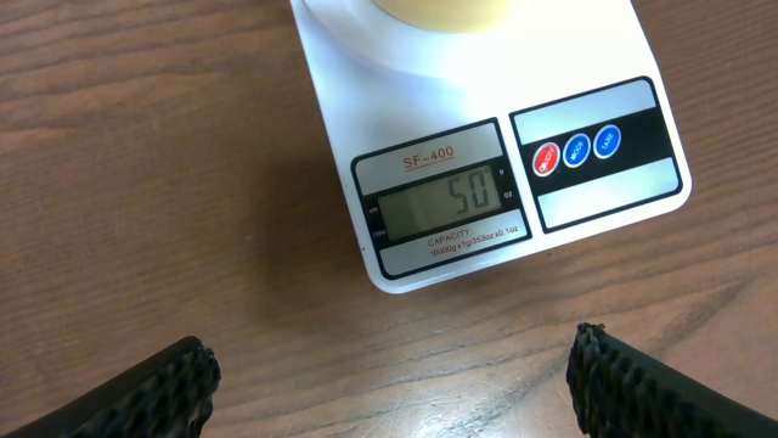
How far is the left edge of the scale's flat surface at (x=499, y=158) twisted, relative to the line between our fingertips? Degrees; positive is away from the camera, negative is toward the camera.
-2

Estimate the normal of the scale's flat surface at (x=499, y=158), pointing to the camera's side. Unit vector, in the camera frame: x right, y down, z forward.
(0.02, -0.04, -1.00)

